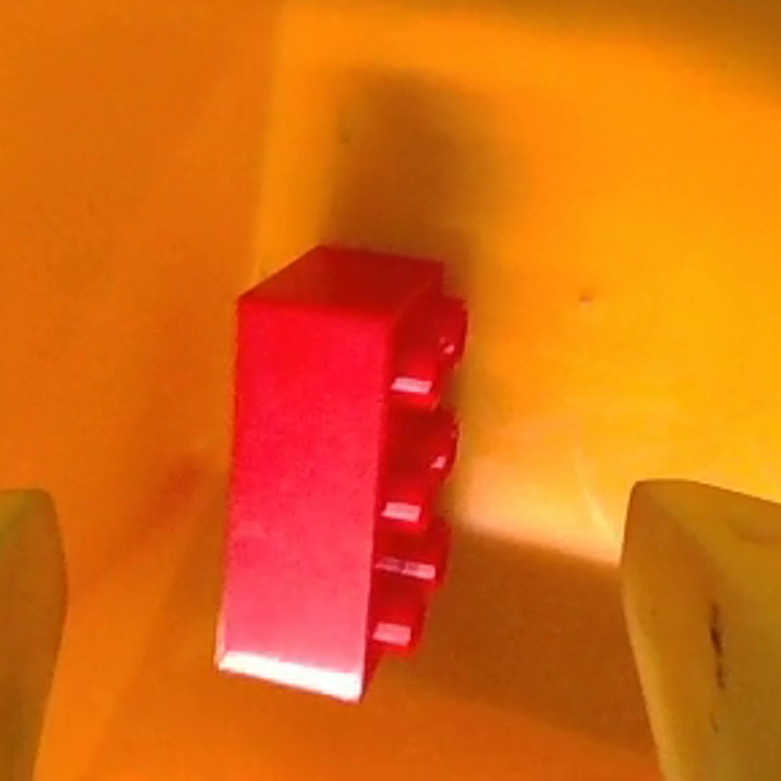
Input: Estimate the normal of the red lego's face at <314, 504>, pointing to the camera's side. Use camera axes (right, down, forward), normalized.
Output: x=-0.20, y=0.34, z=-0.92
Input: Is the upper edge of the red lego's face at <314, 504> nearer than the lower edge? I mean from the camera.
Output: yes
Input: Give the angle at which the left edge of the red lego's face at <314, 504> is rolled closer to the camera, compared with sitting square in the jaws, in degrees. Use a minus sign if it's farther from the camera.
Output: -15
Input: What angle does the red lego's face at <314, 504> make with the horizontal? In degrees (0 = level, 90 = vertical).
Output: 4 degrees
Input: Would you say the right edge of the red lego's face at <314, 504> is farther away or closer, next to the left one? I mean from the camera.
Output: closer
